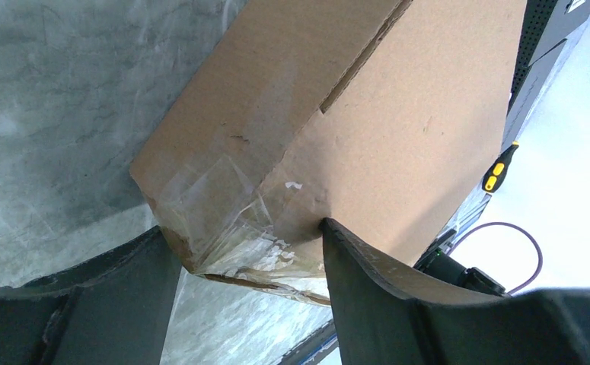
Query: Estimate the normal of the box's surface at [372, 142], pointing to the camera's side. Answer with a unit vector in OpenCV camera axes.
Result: (0.67, 0.50, -0.56)
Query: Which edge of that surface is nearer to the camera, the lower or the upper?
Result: The upper edge.
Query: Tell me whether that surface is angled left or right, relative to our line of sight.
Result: Right.
